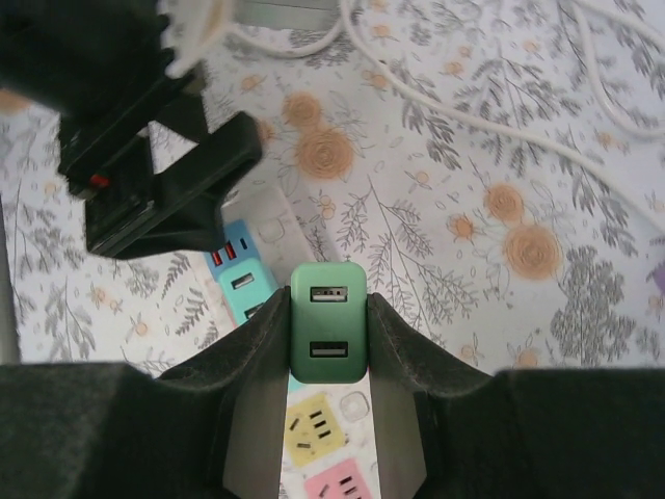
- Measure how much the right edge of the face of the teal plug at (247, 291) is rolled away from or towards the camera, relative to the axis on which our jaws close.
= 1° towards.
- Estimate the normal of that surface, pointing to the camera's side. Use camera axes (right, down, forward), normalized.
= x=-0.03, y=-0.21, z=-0.98
